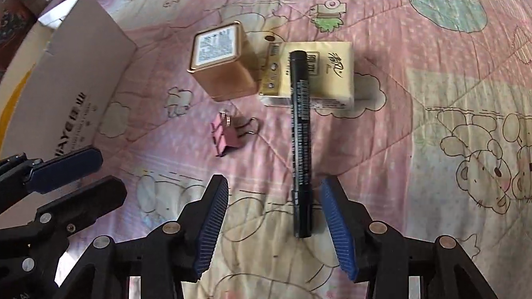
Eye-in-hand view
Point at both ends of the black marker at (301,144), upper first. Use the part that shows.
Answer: (297,50) and (303,237)
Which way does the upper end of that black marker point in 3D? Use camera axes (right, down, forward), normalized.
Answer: x=-0.01, y=-1.00, z=0.06
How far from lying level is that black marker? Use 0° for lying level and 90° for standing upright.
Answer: 14 deg
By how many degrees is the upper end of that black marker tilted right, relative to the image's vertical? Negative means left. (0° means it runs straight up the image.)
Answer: -2
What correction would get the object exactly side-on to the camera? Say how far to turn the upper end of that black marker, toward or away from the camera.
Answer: turn it 5 deg toward the camera
